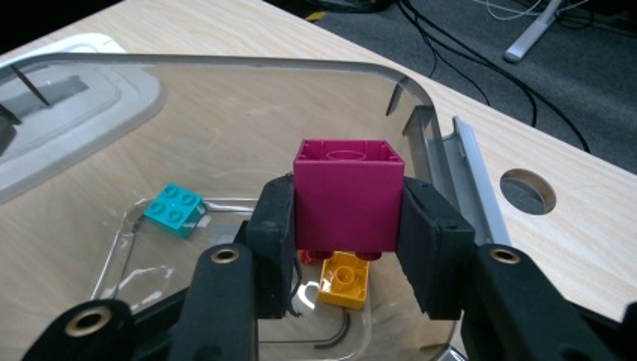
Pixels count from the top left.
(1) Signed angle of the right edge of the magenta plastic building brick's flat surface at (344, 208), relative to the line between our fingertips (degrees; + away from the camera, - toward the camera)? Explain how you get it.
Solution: Normal (right, down, forward): (-0.05, 0.29, -0.95)
Line between the fingertips: (1.00, 0.01, 0.01)
Result: -3
